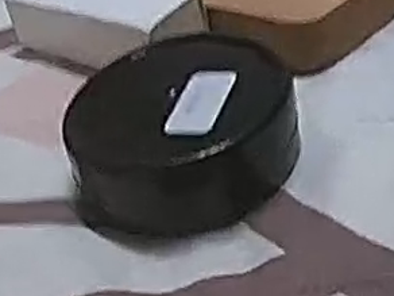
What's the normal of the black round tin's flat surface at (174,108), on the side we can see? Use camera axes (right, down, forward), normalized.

x=-0.19, y=-0.77, z=-0.61

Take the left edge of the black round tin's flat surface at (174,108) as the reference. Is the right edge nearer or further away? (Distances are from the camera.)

nearer

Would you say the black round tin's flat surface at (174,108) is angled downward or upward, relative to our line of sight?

up

